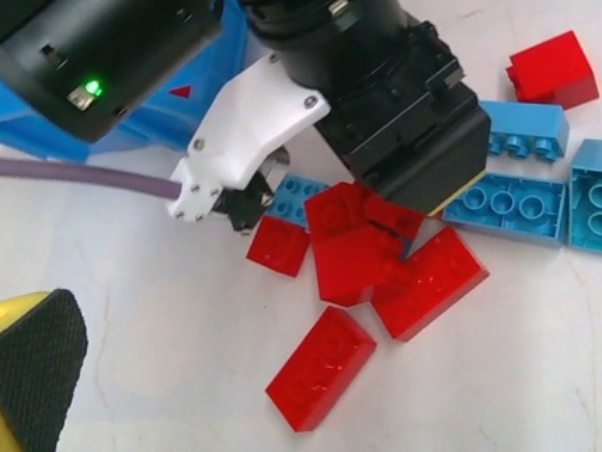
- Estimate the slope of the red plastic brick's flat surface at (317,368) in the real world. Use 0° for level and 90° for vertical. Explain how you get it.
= Normal (right, down, forward): x=-0.49, y=-0.22, z=-0.84
Up: x=-0.53, y=-0.24, z=-0.81
Result: 3 degrees
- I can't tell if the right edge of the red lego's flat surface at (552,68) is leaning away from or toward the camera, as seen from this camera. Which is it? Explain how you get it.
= Normal (right, down, forward): x=-0.53, y=-0.23, z=-0.82
Result: Toward
